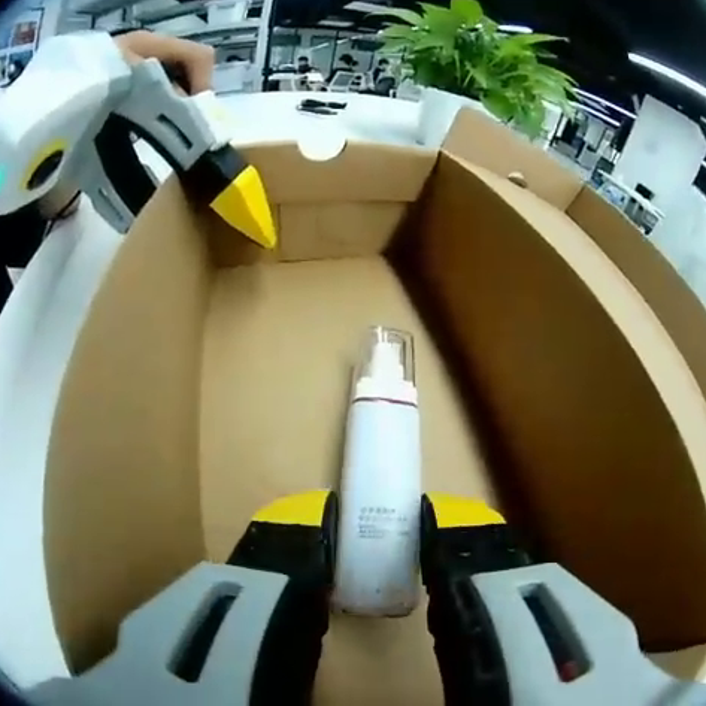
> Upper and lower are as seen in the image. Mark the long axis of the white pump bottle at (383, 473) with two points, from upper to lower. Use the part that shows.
(389, 327) and (373, 615)
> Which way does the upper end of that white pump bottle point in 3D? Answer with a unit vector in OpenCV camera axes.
(0.09, -0.79, 0.60)
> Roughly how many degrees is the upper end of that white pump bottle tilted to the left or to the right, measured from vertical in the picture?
3 deg right
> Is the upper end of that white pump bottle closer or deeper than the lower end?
deeper
